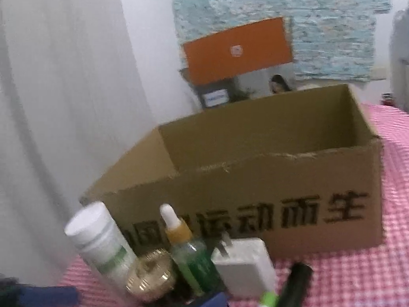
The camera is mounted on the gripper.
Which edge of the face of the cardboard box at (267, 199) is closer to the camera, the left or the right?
Right.
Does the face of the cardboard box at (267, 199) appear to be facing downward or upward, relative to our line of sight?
Down.
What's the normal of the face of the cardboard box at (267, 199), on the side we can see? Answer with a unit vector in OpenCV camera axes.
[-0.31, 0.45, -0.84]
